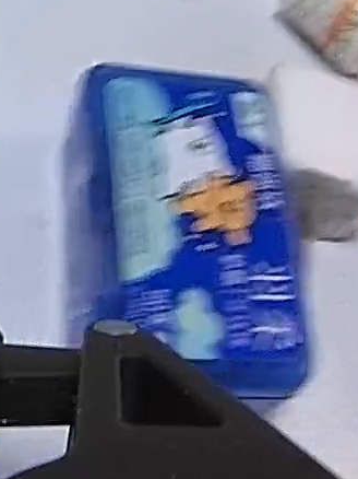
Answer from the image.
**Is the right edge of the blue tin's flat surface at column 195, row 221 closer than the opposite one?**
No.

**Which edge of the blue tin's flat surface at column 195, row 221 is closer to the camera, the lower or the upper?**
Lower.

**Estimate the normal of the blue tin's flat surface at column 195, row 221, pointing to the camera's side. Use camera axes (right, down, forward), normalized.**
[0.35, -0.51, -0.78]

